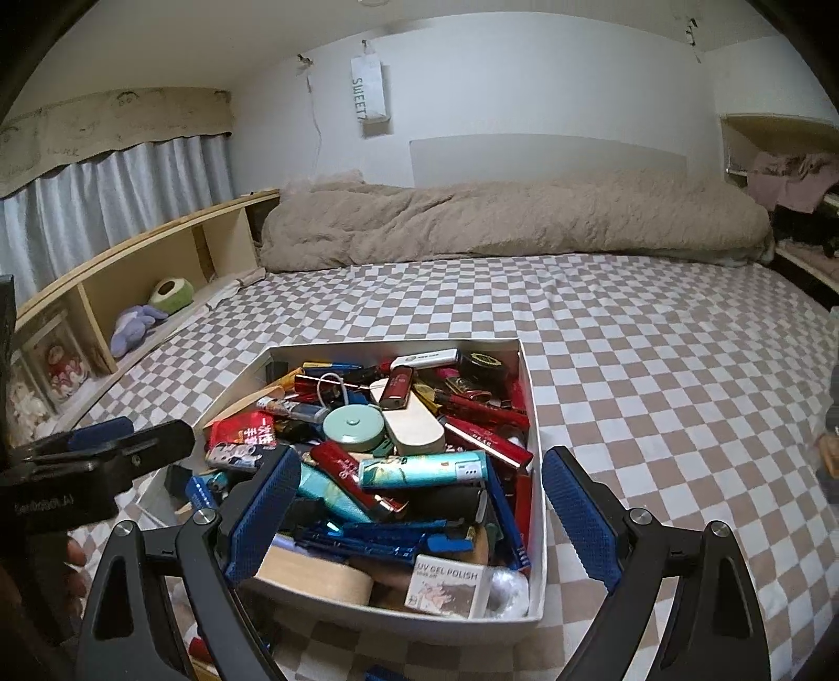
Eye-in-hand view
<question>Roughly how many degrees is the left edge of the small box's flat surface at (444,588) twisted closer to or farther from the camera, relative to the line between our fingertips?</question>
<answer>farther by 26°</answer>
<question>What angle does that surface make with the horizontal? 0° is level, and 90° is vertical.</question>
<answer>22°</answer>
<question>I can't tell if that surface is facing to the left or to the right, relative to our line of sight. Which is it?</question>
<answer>left</answer>
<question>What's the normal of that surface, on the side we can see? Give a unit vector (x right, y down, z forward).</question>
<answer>x=-0.44, y=-0.64, z=-0.63</answer>
